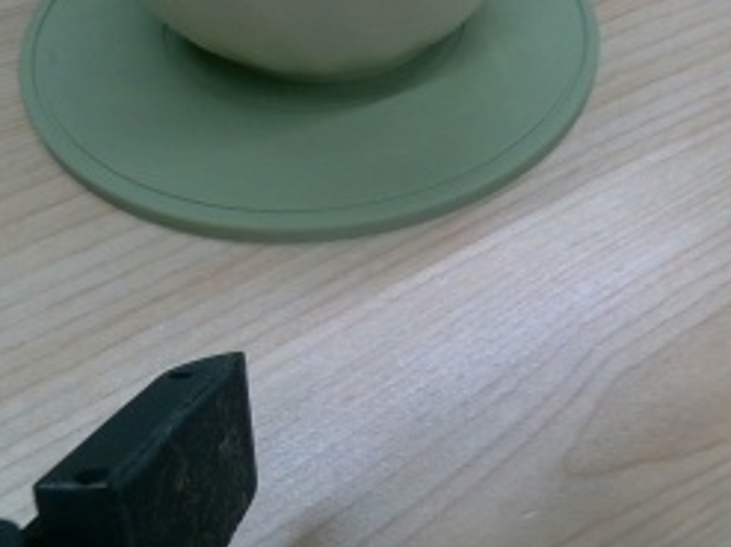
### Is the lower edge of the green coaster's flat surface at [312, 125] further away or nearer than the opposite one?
Nearer

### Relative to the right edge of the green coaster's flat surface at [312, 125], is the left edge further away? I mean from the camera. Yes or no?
Yes

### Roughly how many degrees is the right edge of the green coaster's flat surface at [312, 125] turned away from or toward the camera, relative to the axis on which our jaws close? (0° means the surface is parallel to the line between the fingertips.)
1 degree away

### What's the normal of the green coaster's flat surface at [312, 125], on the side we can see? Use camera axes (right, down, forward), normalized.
(-0.07, -0.60, -0.80)

